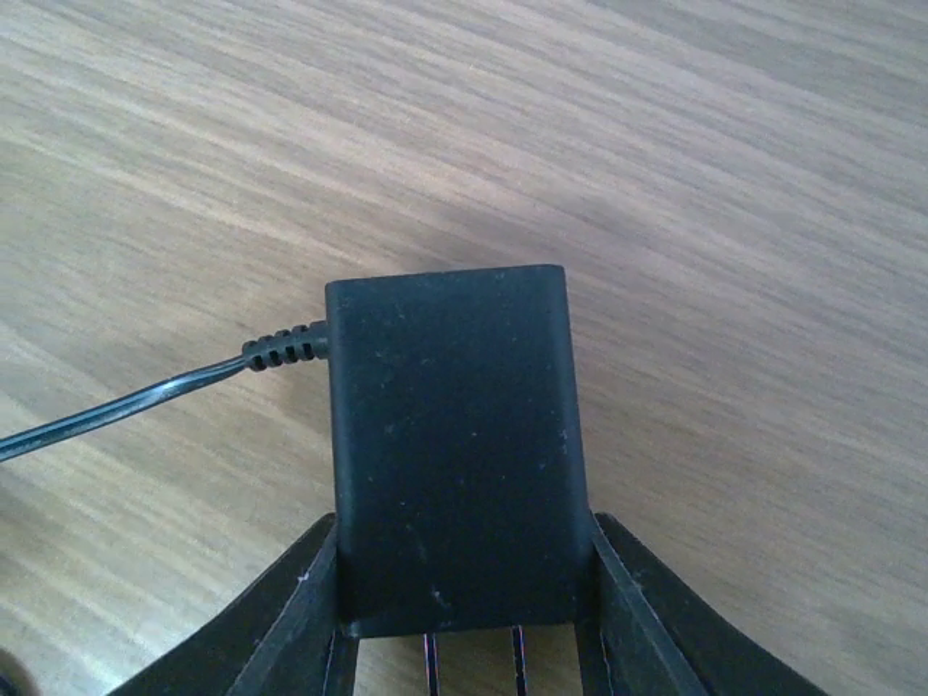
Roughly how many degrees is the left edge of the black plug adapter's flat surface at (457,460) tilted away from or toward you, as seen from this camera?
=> away by 1°
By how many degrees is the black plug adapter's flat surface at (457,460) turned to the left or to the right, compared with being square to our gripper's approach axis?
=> 0°
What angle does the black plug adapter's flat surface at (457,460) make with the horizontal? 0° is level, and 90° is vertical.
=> 3°
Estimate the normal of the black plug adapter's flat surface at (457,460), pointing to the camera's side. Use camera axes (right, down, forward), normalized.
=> x=-0.01, y=-0.14, z=-0.99
